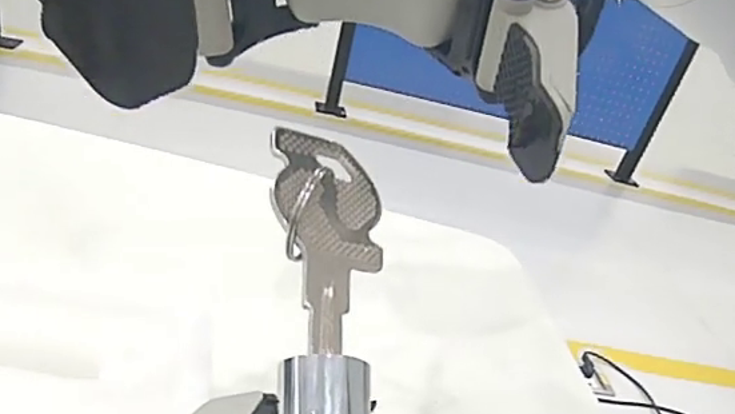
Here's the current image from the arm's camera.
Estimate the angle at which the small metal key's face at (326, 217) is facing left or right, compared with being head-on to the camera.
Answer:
Right by 19°
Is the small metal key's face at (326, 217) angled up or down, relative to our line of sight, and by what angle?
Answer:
Up by 21°
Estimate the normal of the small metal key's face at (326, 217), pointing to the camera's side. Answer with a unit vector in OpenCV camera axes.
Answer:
x=0.36, y=-0.35, z=-0.86
